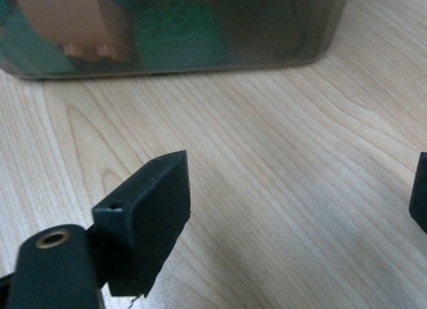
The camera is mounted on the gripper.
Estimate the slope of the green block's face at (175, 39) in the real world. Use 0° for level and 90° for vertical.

89°

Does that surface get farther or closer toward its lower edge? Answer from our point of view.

Farther

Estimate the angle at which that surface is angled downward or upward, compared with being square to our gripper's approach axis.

Downward by 42°

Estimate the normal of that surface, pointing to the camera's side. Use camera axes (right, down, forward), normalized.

[0.02, 0.86, -0.51]

